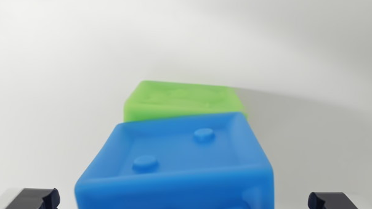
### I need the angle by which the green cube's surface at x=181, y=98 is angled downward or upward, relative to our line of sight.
74 degrees upward

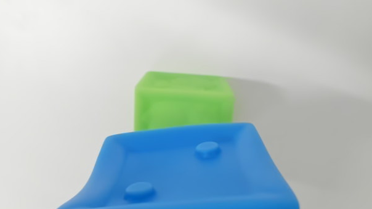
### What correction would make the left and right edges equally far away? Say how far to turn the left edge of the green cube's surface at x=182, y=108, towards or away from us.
Turn it 1 degree towards us

